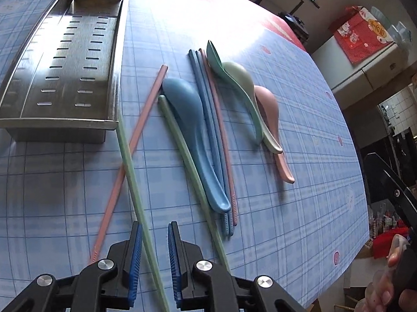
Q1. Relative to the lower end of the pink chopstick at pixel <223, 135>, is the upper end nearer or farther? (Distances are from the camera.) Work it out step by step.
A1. Ends: upper <201, 48>; lower <235, 225>
Axis, lower to upper (right, down, forward): x=-0.12, y=-0.94, z=0.33
Result: Farther.

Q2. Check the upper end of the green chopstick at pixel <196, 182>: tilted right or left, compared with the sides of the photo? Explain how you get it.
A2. Ends: upper <160, 95>; lower <227, 271>
Result: Left.

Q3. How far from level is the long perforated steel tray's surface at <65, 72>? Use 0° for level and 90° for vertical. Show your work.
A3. Normal (right, down, forward): x=0.50, y=-0.35, z=-0.79
Up: x=0.50, y=-0.35, z=-0.79
Result: 0°.

